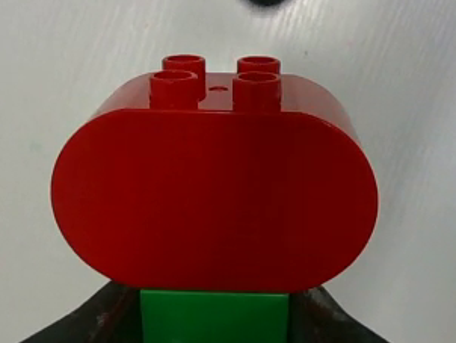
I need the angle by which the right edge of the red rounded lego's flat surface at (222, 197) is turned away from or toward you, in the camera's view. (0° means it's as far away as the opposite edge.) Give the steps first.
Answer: Normal (right, down, forward): [-0.07, 0.37, -0.92]
Result: toward me by 5 degrees
